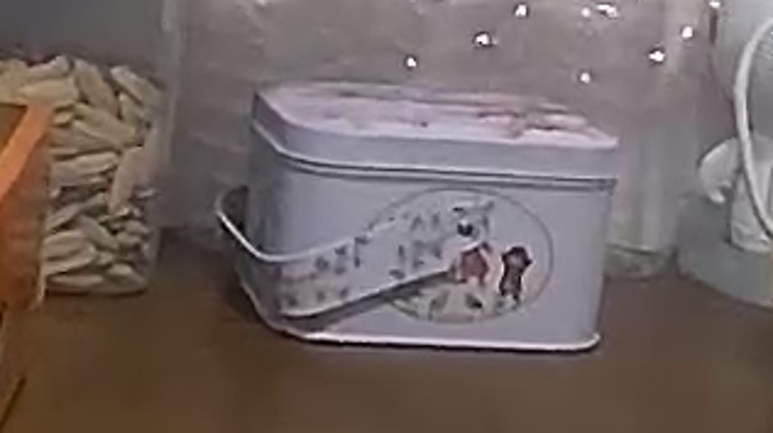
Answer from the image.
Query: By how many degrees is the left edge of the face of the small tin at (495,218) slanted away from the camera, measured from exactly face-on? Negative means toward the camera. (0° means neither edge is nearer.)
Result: -19
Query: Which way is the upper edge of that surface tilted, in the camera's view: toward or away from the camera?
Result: Toward
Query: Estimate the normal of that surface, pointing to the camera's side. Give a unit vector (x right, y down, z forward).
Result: x=0.27, y=0.19, z=-0.94
